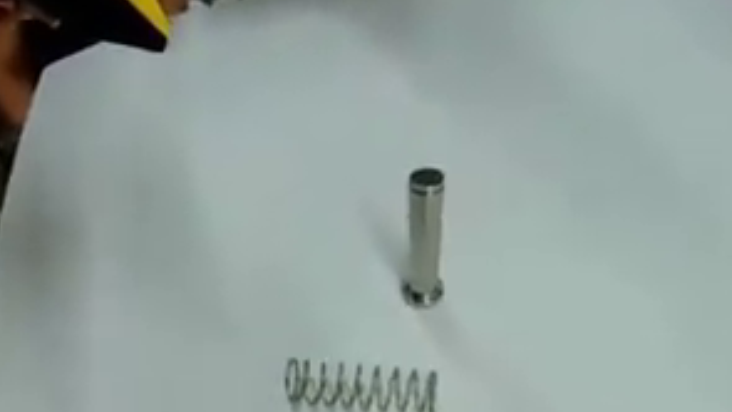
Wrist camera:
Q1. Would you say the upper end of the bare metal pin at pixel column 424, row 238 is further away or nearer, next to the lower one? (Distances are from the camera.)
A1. Nearer

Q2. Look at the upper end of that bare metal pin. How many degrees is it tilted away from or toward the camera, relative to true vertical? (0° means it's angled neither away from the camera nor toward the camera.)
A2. Toward by 2°

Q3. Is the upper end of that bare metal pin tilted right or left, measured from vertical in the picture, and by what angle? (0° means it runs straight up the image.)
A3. Right by 2°

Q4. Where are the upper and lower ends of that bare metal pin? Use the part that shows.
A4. column 427, row 169 and column 421, row 306

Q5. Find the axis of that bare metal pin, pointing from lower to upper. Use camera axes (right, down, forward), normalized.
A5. x=-0.06, y=-0.74, z=-0.67

